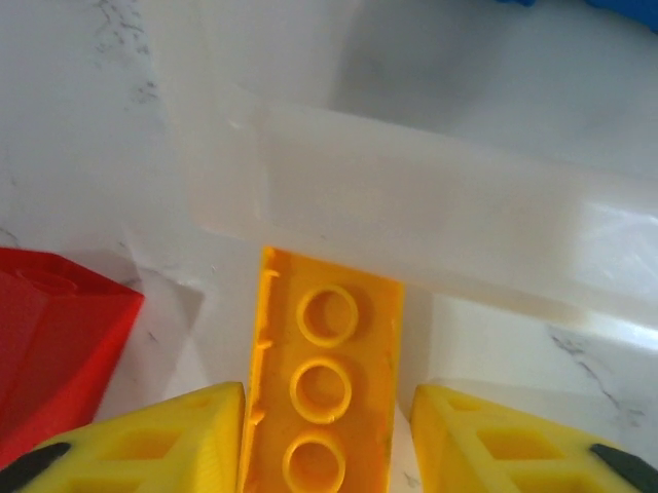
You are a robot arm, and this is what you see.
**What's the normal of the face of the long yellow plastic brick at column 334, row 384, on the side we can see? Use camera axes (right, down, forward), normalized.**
x=-0.13, y=-0.12, z=-0.99

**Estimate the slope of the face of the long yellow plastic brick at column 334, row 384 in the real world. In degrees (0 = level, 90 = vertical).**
2°

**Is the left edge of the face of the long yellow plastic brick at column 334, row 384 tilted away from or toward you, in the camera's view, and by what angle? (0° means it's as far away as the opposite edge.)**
7° away from me

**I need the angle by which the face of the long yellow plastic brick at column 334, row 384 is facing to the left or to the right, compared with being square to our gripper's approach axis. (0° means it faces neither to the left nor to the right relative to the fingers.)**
8° to the left

